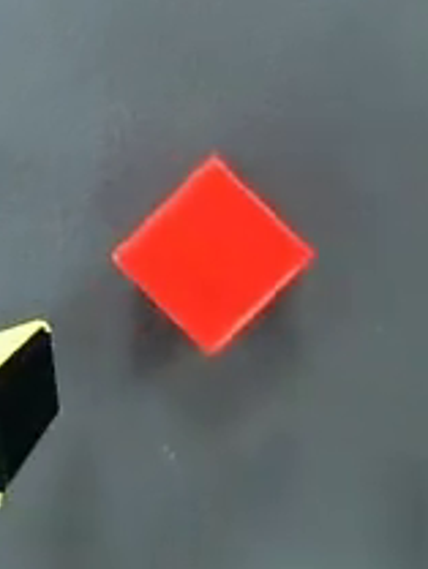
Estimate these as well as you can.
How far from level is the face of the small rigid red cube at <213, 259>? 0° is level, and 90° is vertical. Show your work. Normal (right, down, forward): x=0.00, y=0.15, z=-0.99
Up: x=-0.02, y=0.16, z=-0.99
Result: 2 deg.
